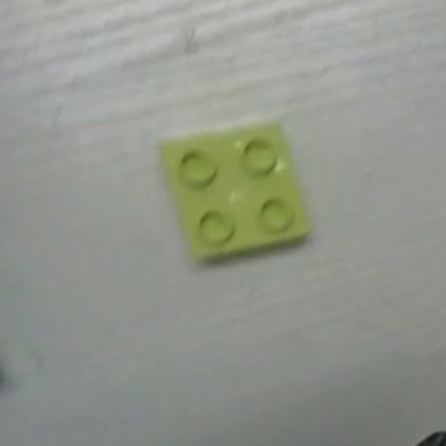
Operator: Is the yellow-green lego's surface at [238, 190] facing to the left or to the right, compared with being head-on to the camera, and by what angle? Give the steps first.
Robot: Normal (right, down, forward): [-0.02, 0.02, -1.00]
Result: 0 degrees
